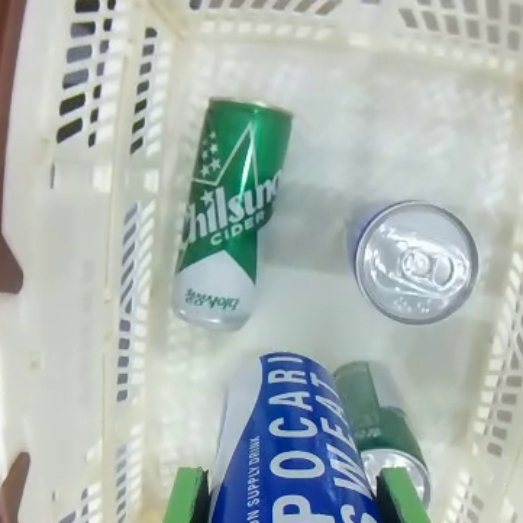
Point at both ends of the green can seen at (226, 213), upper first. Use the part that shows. (248, 100) and (207, 327)
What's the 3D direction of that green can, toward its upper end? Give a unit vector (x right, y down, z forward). (0.19, -0.97, -0.14)
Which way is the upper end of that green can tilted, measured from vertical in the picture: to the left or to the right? right
